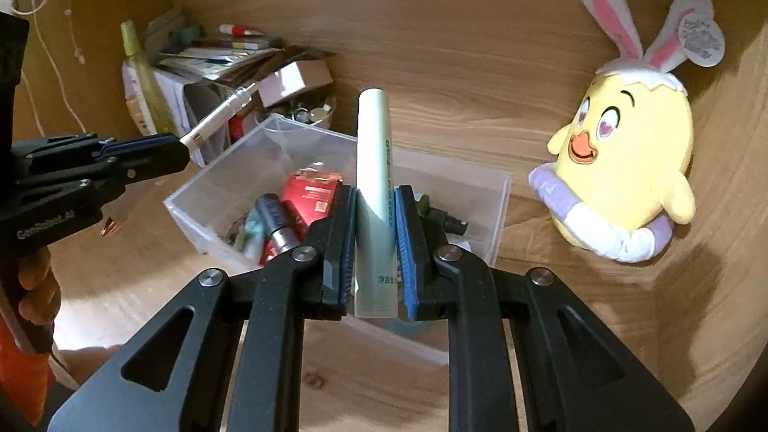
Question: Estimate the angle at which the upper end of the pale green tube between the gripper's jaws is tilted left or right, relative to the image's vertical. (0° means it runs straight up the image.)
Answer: left by 2 degrees

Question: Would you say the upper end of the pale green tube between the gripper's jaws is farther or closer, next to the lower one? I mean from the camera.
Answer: farther

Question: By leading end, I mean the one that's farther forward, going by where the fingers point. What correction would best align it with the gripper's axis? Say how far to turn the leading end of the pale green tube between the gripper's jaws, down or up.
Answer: turn it down by 36 degrees

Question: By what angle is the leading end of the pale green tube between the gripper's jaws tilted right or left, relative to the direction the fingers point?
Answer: left by 1 degree

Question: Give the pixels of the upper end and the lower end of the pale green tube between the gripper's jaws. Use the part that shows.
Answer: x=371, y=88 and x=378, y=318

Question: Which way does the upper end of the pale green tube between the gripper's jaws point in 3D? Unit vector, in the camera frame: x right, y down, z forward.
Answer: x=-0.04, y=-0.93, z=0.36

